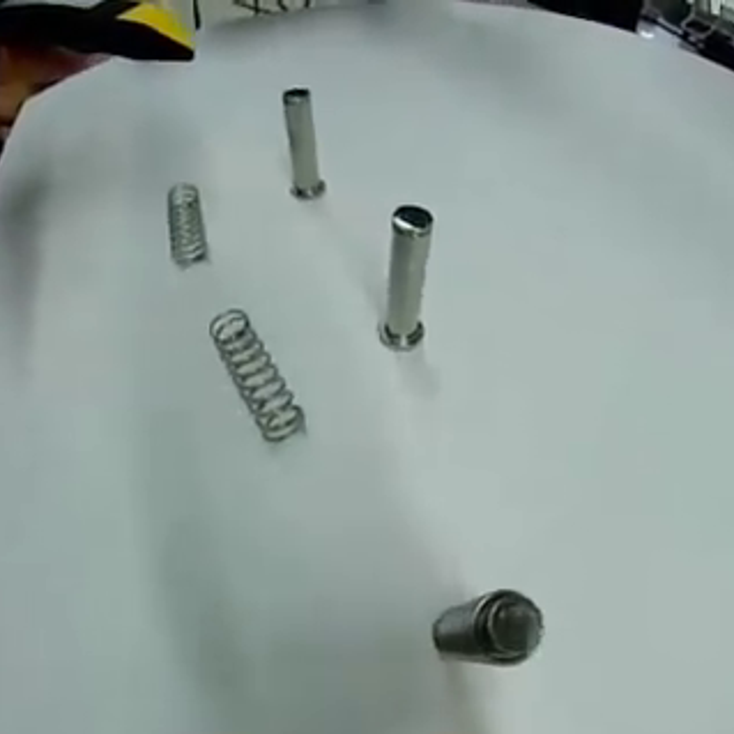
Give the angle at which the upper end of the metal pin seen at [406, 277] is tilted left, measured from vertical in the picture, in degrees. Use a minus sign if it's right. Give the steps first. Ends: upper [413, 206]; lower [399, 349]
Result: -5
